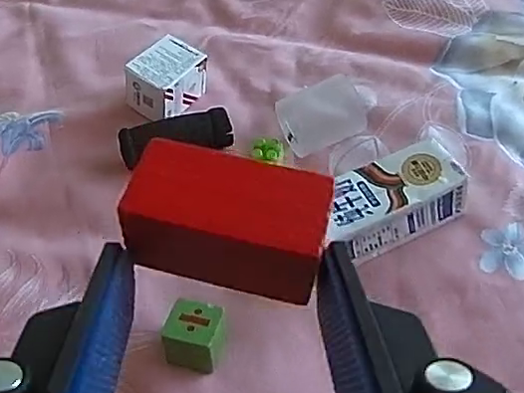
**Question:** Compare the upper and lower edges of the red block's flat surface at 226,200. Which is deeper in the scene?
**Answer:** Upper.

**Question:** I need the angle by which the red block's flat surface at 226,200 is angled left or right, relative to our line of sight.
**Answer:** 1° right.

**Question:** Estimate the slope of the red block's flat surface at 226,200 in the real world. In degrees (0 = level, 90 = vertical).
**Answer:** 11°.

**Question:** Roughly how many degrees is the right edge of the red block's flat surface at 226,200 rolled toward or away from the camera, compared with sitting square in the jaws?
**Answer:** 0°.

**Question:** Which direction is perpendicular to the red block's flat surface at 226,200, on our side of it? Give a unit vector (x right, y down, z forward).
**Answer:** (0.06, -0.52, -0.85)

